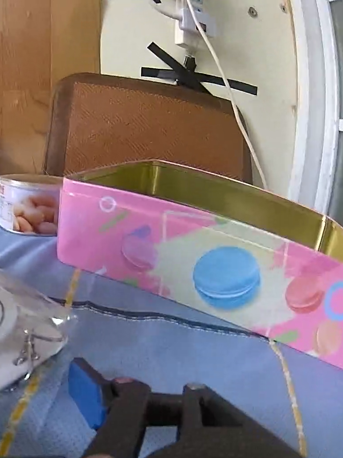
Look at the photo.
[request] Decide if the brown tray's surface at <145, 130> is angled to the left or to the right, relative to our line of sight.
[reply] to the right
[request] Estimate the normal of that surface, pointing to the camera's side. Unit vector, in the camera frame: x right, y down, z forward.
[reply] x=0.23, y=0.07, z=-0.97
